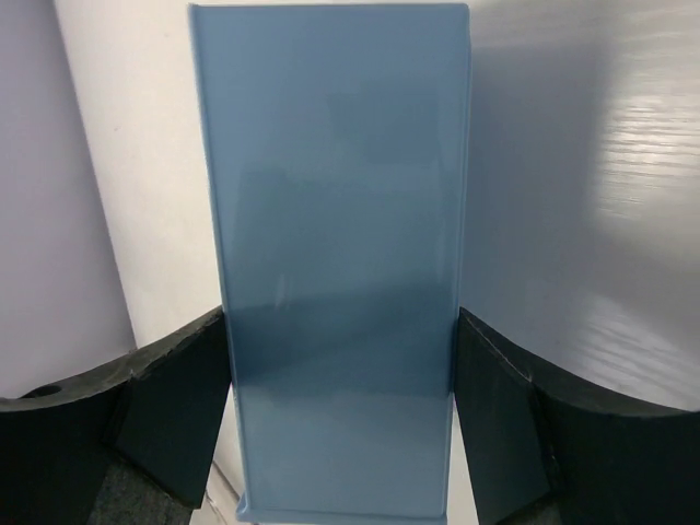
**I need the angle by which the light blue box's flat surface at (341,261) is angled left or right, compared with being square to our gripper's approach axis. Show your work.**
Normal (right, down, forward): (-0.09, 0.28, -0.96)
Fingers: (0.02, -0.77, 0.64)
Result: 4 degrees left

